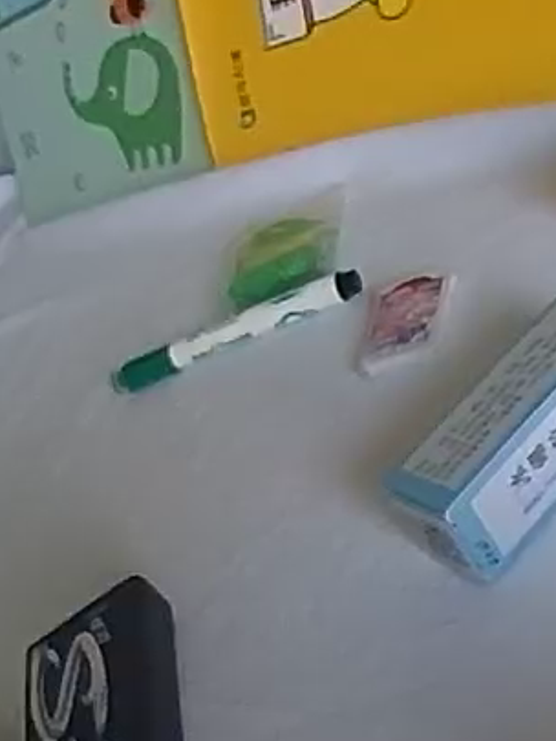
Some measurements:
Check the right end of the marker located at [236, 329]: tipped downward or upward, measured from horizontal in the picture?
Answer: up
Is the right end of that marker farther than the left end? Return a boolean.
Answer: false
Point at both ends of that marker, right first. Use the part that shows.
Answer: [362, 279] and [113, 385]
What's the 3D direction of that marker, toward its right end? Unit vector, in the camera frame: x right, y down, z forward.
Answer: [0.86, -0.32, -0.41]
